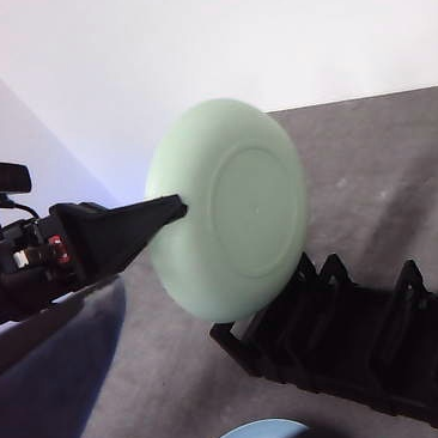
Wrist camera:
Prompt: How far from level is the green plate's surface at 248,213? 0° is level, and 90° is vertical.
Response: 89°.

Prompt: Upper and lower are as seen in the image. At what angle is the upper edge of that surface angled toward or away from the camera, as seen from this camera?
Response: Toward by 2°.

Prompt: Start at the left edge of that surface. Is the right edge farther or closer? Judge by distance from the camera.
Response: Farther.

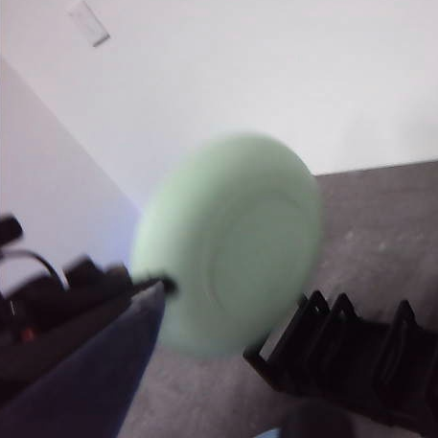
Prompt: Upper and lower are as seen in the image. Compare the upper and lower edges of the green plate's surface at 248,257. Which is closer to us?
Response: Upper.

